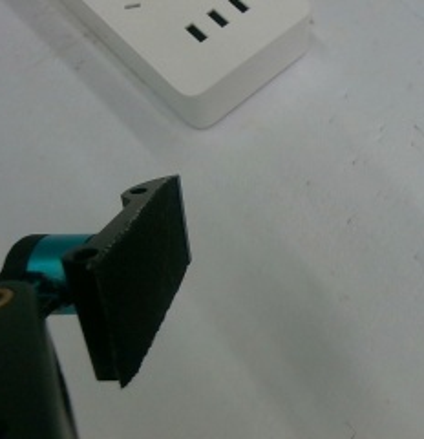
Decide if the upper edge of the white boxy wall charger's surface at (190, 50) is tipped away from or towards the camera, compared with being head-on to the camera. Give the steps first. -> Normal (right, down, forward): x=-0.16, y=-0.29, z=-0.94
Result: Away
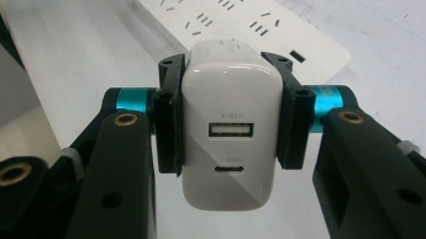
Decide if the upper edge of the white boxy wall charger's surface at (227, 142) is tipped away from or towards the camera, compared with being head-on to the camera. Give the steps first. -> Normal (right, down, forward): x=0.02, y=0.39, z=-0.92
Result: Towards
